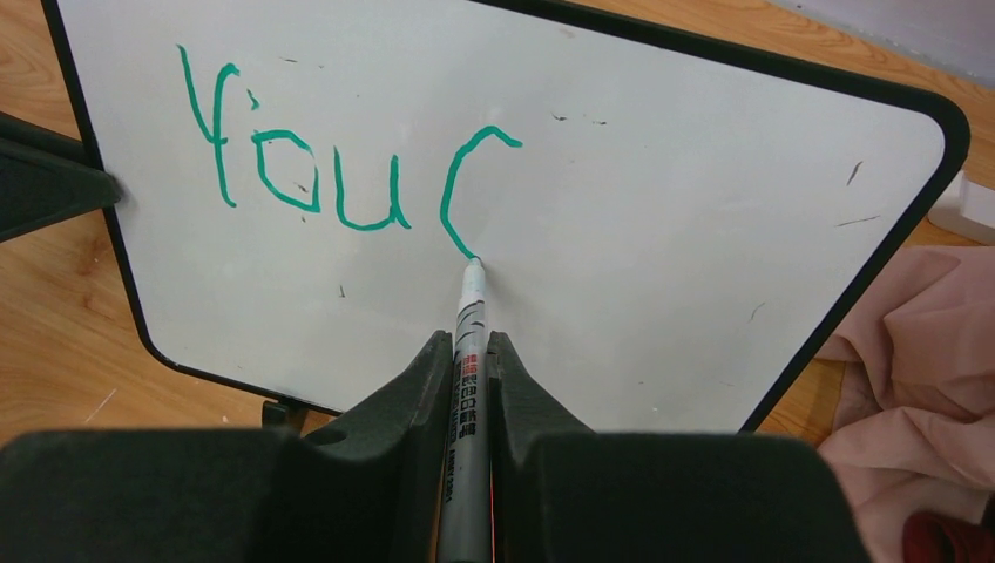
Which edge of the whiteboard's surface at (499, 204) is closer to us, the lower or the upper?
The upper edge
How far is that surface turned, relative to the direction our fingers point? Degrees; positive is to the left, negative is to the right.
10
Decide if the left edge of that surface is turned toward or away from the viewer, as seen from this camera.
Away from the viewer
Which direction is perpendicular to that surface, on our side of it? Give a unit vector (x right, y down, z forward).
[-0.17, 0.57, -0.80]
